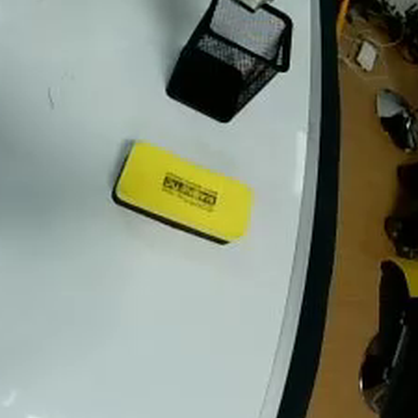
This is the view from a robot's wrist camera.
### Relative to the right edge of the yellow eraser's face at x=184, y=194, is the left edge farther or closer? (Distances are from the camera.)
Closer

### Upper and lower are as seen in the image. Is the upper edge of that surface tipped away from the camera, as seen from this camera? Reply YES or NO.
YES

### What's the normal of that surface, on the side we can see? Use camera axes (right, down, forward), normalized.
(0.39, -0.26, -0.89)

